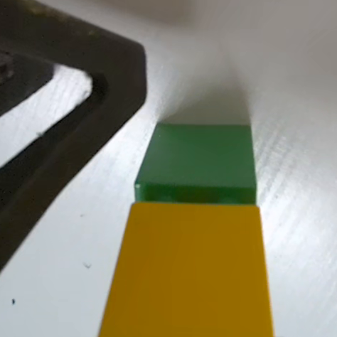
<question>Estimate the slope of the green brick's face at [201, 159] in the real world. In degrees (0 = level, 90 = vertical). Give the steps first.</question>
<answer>Normal (right, down, forward): [-0.02, -0.86, -0.52]
Up: [-0.07, 0.44, -0.90]
Result: 85 degrees</answer>
